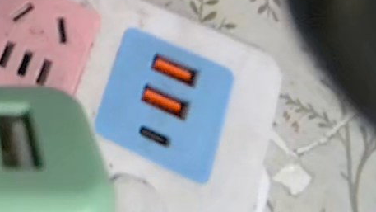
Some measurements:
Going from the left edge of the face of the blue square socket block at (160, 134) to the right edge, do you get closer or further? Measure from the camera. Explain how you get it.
Normal (right, down, forward): [0.31, -0.19, -0.93]
Result: further
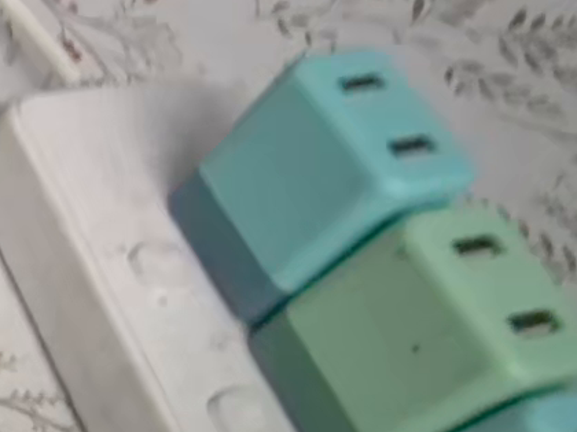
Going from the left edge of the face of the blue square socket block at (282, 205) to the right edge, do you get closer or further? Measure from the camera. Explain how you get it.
Normal (right, down, forward): [-0.63, 0.11, -0.77]
Result: closer
